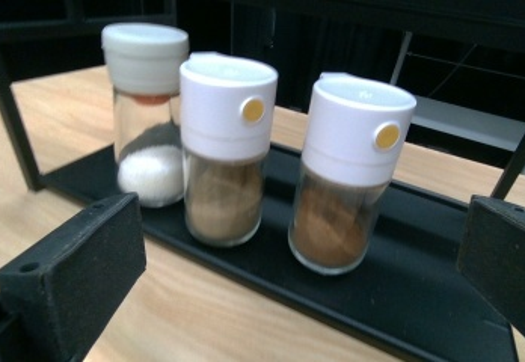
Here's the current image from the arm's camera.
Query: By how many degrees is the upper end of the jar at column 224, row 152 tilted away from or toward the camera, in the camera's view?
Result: Toward by 34°.
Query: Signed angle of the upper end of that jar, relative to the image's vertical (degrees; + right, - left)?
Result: 5
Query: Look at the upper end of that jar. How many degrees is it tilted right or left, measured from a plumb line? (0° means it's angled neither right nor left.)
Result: Right by 3°.
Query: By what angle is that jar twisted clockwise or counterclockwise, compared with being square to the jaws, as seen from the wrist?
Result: Clockwise by 9°.
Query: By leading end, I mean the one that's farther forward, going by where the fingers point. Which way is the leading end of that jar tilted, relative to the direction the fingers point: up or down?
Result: Down.
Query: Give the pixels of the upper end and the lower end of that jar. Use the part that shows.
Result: column 232, row 55 and column 216, row 246
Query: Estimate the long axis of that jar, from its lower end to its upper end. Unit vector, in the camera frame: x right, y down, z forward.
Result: (0.14, -0.81, -0.57)
